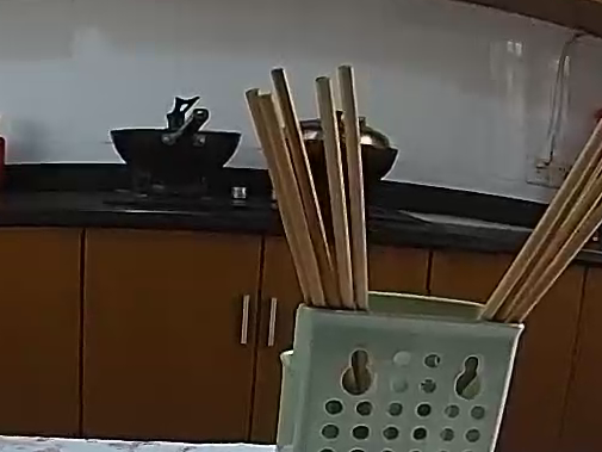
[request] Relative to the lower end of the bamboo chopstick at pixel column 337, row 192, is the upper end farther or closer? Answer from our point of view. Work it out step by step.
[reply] Ends: upper column 323, row 76; lower column 347, row 308
Axis, lower to upper (right, down, forward): (-0.10, -0.88, -0.47)
Result: closer
